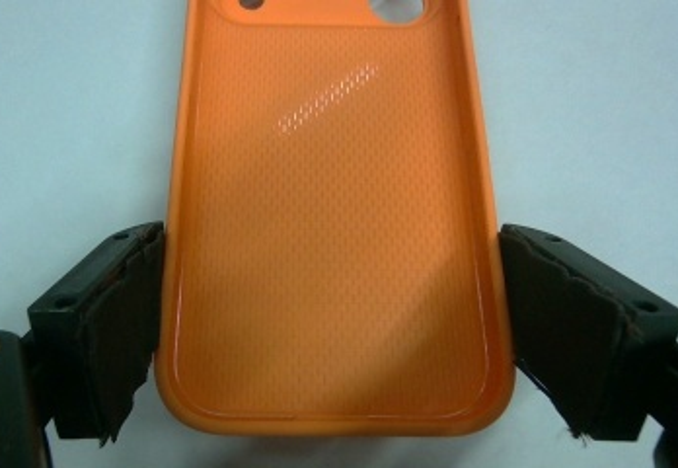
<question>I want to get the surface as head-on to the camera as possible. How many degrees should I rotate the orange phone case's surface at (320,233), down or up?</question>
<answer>Turn it down by 16 deg</answer>
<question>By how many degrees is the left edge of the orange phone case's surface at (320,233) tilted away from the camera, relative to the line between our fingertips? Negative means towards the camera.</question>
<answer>2</answer>
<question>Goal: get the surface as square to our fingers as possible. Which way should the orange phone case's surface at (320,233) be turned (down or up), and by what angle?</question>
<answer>Turn it down by 34 deg</answer>
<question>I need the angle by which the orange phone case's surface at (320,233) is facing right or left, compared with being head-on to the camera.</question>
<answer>Right by 2 deg</answer>
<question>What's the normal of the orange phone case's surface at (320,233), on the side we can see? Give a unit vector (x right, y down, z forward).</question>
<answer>x=0.08, y=-0.28, z=-0.96</answer>
